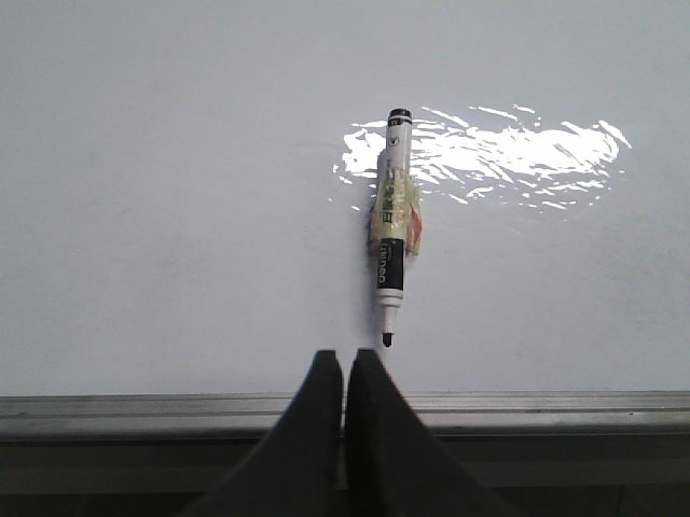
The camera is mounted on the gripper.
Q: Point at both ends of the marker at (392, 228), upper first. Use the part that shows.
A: (398, 109) and (387, 346)
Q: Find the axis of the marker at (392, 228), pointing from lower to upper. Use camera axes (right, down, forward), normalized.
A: x=0.07, y=-0.96, z=0.27
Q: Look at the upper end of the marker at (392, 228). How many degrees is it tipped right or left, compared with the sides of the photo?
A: 3° right
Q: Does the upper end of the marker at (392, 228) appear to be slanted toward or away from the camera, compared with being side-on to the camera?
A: away
